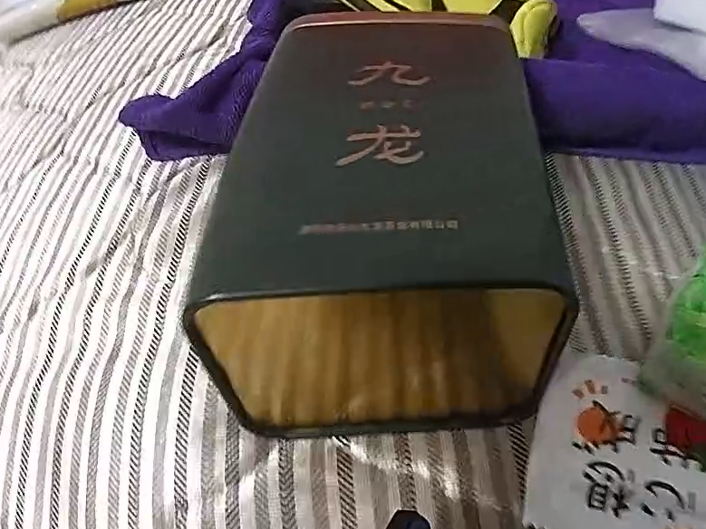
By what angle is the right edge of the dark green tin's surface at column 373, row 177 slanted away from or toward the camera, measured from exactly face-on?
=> Toward by 4 degrees.
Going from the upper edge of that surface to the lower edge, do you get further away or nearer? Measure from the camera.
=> Nearer.
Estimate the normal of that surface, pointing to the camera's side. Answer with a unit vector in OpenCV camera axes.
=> x=-0.09, y=-0.64, z=-0.76
